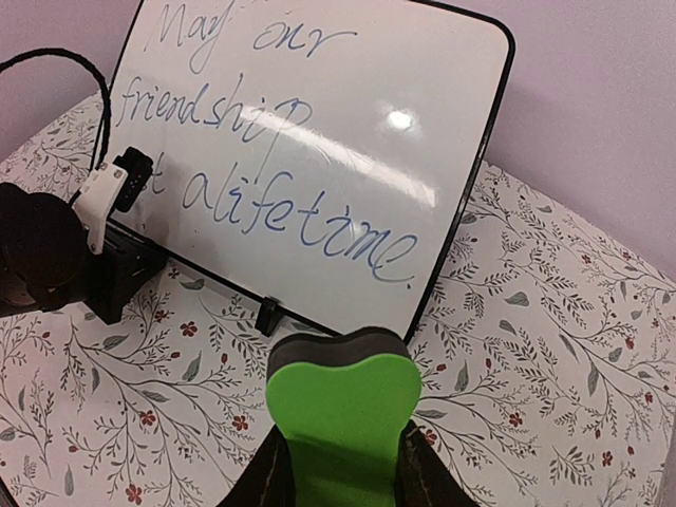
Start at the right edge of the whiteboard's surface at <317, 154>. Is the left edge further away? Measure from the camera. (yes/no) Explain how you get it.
Normal (right, down, forward): (-0.26, 0.13, -0.96)
Result: Yes.
